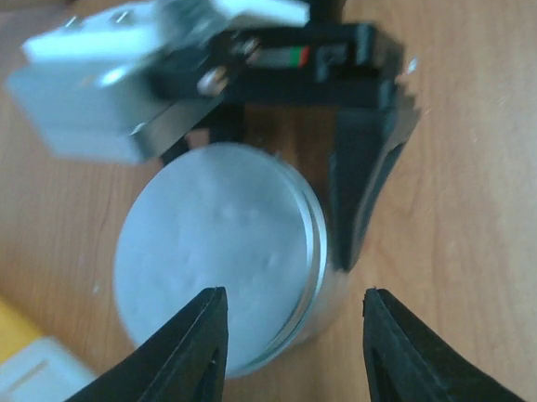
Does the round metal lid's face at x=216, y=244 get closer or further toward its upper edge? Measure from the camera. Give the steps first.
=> Normal (right, down, forward): [-0.40, -0.23, -0.89]
Result: further
